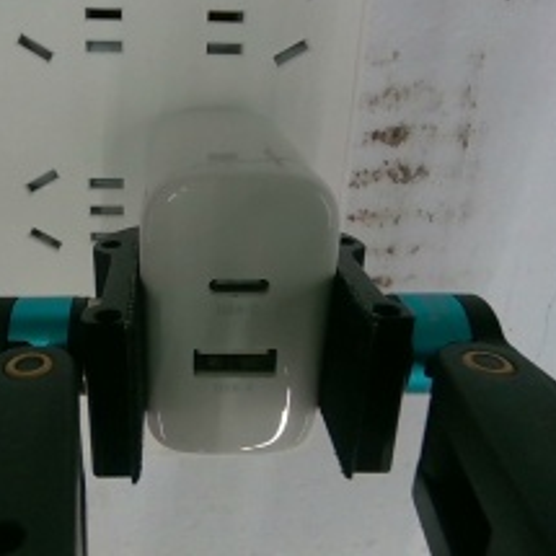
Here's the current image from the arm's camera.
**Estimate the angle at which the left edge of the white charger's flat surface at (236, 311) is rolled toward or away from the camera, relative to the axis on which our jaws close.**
1 deg toward

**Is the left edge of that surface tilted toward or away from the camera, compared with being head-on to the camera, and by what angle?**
9 deg toward

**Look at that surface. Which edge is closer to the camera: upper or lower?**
upper

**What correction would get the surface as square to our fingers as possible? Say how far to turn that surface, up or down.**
turn it 2 deg up

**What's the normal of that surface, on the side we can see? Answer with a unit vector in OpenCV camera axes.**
(0.21, 0.39, -0.90)

